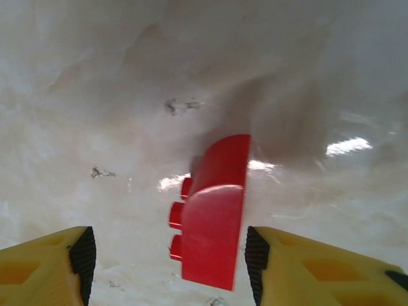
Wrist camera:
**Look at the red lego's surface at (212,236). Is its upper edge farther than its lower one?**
No

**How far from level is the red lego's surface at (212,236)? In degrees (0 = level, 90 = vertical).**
1 degree

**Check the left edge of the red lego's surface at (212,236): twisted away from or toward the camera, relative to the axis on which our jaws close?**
Away

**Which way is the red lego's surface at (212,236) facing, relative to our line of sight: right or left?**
Left

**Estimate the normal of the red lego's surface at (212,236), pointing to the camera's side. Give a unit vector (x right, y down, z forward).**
x=-0.21, y=0.47, z=-0.85

